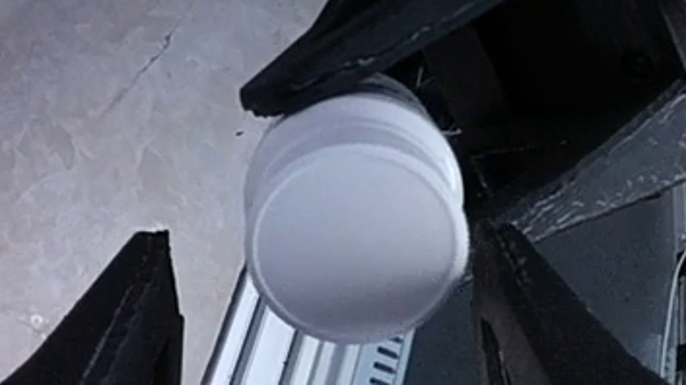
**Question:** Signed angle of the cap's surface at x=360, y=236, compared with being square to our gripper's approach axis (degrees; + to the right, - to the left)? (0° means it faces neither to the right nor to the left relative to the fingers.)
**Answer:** 1

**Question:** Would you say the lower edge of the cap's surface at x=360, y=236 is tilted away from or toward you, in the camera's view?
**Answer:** away

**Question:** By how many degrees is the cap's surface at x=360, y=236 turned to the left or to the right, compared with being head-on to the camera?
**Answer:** right by 4 degrees

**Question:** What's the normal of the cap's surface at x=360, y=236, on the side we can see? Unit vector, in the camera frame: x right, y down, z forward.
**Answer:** x=0.04, y=0.30, z=-0.95

